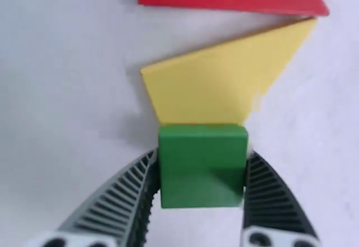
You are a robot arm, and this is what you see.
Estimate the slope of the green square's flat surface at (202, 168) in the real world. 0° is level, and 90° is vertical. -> 4 deg
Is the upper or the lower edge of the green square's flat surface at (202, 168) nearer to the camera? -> upper
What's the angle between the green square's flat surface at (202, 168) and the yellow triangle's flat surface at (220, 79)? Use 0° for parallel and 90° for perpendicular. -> 5 deg
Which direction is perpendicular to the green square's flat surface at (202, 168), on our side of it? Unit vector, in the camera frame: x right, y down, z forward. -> x=0.01, y=0.41, z=-0.91
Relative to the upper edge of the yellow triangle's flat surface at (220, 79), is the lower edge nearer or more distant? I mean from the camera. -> more distant
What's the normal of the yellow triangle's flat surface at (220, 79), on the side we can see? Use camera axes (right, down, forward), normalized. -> x=0.00, y=0.49, z=-0.87
